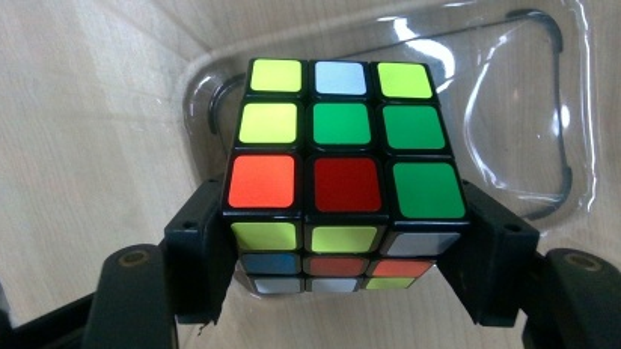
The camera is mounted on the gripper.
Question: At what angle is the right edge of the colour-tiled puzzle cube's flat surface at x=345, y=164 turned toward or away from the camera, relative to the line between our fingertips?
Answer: 0 degrees

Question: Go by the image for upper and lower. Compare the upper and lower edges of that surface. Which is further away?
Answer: The upper edge

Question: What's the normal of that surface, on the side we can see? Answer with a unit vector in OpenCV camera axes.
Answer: (0.03, -0.52, -0.86)

